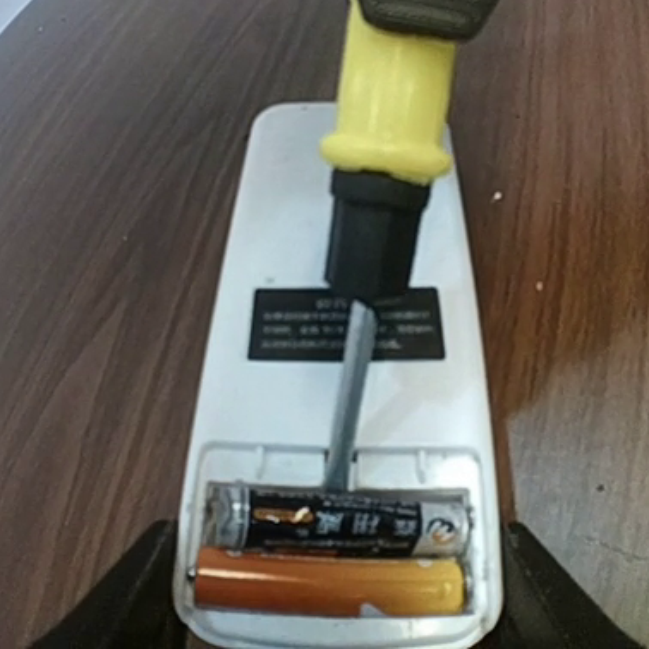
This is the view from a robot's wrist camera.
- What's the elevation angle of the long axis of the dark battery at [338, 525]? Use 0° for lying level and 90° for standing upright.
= 26 degrees
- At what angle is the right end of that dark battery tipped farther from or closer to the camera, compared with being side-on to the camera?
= Farther from the camera by 4 degrees
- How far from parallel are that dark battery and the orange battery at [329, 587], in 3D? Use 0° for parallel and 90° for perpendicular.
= 1 degree
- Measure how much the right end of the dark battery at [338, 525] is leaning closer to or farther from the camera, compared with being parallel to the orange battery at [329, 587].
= Closer to the camera by 1 degree
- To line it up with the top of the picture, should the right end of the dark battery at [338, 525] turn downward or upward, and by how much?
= Turn it upward by 3 degrees
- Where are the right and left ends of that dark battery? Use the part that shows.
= [469, 527] and [207, 514]
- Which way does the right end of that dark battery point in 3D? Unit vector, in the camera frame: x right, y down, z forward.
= [1.00, 0.07, 0.02]
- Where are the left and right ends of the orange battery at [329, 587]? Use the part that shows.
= [195, 576] and [464, 587]
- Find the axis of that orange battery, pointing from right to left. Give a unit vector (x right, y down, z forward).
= [-1.00, -0.07, -0.03]
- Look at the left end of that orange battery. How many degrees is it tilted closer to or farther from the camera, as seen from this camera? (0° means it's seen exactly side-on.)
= Closer to the camera by 4 degrees
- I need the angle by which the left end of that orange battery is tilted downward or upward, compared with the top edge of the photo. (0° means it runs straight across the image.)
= Upward by 2 degrees
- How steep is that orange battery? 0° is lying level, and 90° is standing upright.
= 27 degrees
